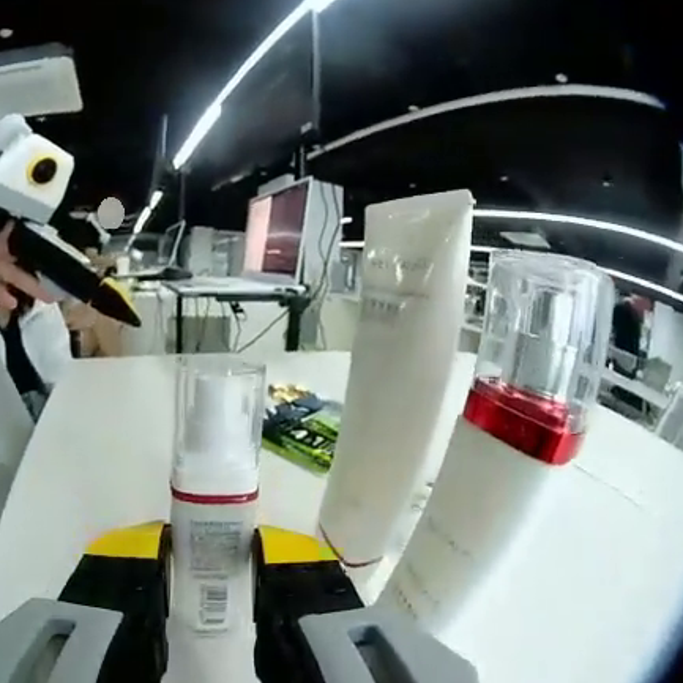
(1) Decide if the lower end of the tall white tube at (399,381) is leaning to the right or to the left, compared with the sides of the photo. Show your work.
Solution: Ends: lower (336,571); upper (418,182)
Result: Left
